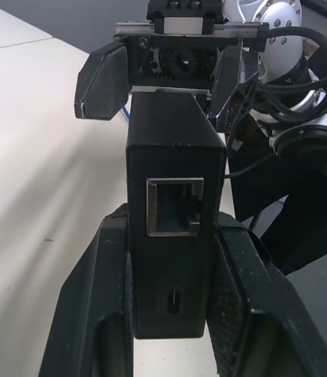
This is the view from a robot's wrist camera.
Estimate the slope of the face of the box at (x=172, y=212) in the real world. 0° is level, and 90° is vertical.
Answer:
74°.
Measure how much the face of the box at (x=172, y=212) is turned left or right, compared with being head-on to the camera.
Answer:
Right by 5°.
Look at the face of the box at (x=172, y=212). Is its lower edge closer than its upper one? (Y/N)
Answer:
N
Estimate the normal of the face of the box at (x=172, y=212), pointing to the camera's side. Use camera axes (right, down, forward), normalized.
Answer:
x=0.05, y=0.30, z=-0.95
